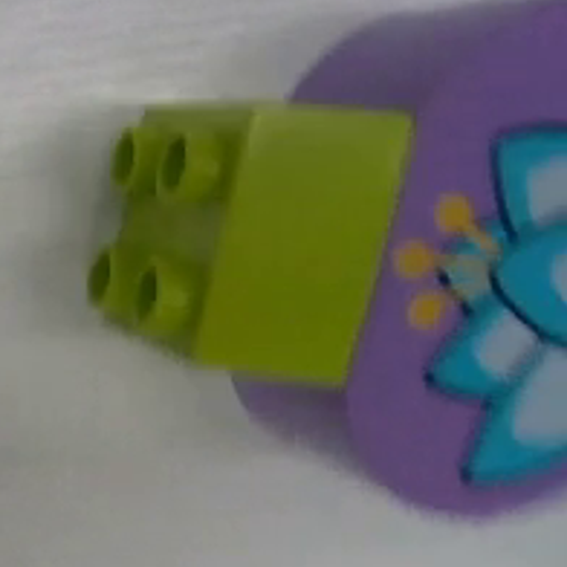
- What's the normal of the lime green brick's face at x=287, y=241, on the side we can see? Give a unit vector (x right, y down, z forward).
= (0.43, 0.16, -0.89)
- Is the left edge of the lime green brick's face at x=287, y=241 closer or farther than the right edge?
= Closer
